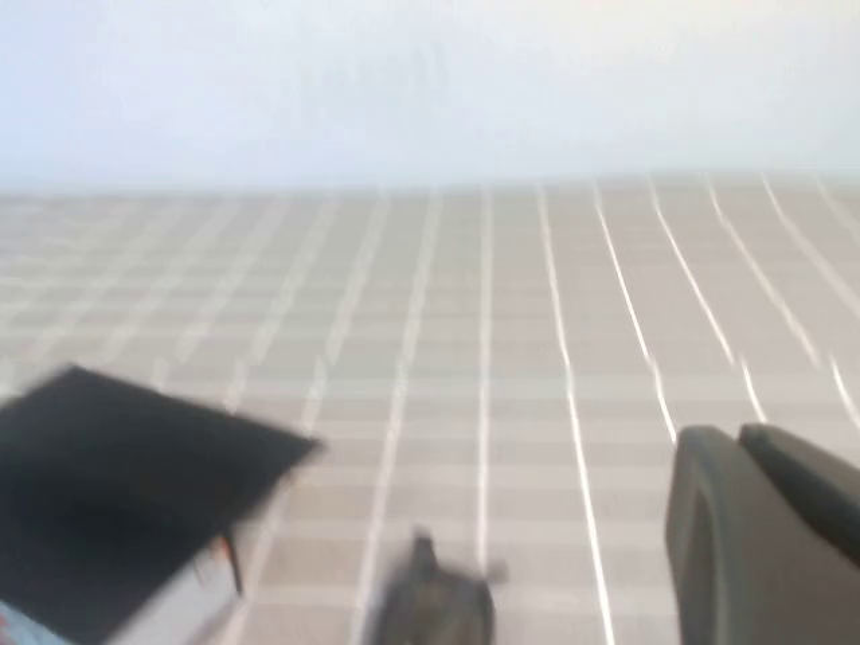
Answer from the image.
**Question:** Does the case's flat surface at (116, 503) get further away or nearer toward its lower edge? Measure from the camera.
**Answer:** Nearer

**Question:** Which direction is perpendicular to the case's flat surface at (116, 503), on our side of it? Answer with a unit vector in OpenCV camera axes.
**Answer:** x=-0.05, y=-0.87, z=-0.49

